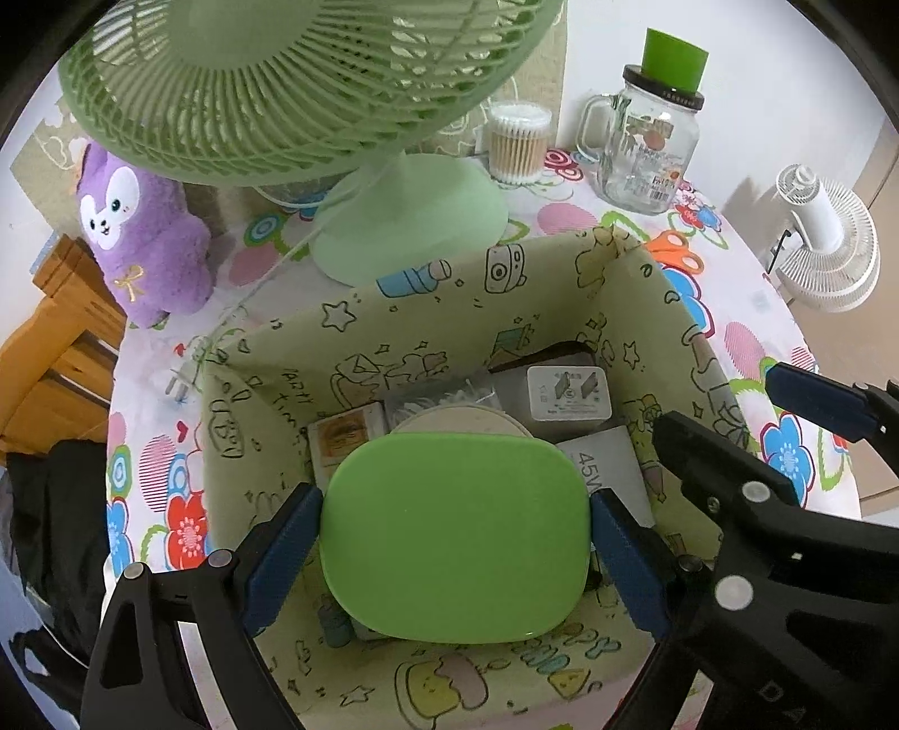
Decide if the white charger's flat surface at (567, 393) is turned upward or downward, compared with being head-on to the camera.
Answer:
upward
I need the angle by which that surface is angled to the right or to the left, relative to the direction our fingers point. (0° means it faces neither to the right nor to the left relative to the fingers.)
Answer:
to the right by 1 degree
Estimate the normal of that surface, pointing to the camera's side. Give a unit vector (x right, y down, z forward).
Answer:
x=0.01, y=-0.40, z=-0.92
